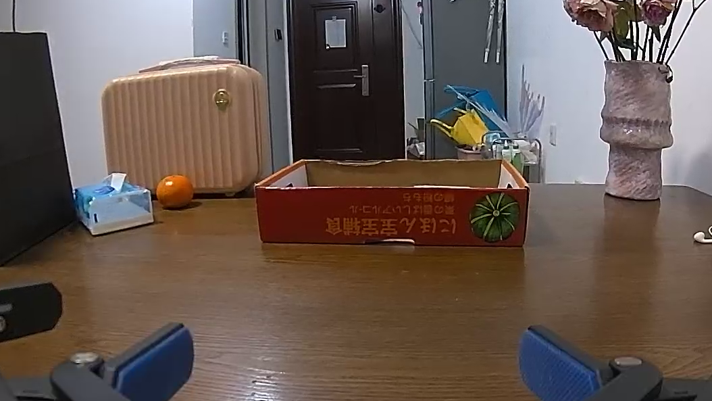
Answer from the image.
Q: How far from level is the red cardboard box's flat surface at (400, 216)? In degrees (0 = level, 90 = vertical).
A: 87 degrees
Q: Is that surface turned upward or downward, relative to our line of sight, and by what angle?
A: 17 degrees downward
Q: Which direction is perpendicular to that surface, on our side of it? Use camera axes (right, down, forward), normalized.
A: x=-0.16, y=0.27, z=-0.95
